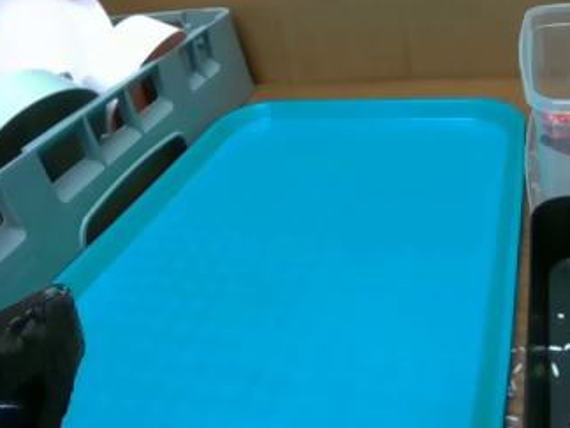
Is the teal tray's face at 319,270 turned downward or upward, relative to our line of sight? Up
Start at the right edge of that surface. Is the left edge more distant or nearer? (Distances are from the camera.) More distant
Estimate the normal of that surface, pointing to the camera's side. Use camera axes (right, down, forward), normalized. [-0.20, -0.80, -0.56]
